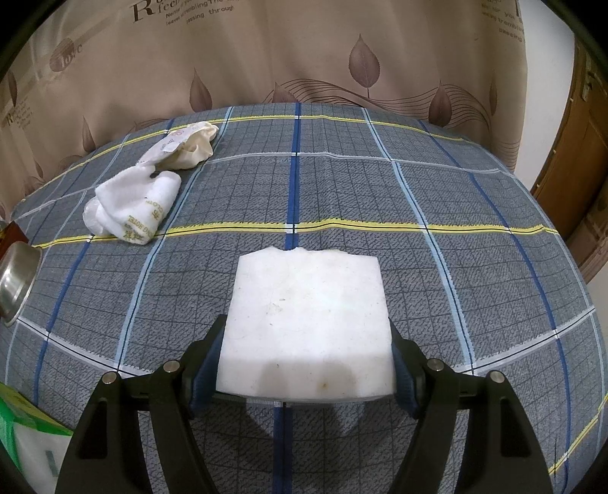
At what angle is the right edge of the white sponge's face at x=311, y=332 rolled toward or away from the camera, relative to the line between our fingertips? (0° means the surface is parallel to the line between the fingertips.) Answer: 1 deg away from the camera
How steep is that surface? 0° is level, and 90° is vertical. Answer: 2 deg
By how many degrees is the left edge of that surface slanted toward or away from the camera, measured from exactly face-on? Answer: 4 deg toward the camera
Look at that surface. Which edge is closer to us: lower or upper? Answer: The lower edge
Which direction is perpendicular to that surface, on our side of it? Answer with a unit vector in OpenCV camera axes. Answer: [0.03, -0.65, -0.76]
